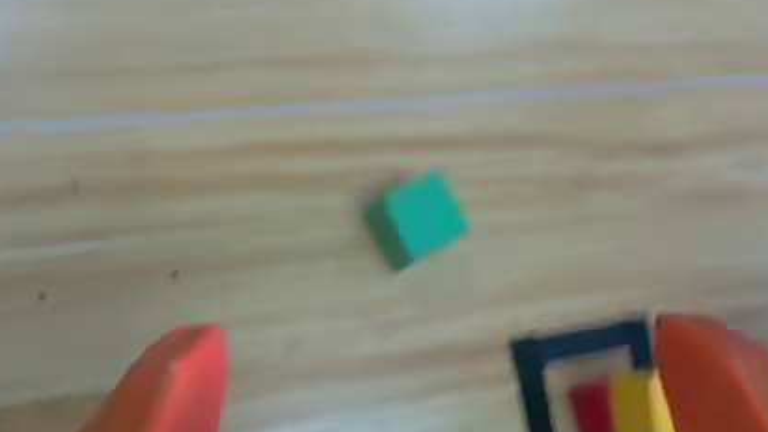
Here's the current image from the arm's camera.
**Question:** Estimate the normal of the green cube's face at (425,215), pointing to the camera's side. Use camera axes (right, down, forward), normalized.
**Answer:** [0.26, -0.24, -0.94]

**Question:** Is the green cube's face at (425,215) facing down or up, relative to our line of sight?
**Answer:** Up

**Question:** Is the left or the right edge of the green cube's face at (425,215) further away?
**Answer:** Right

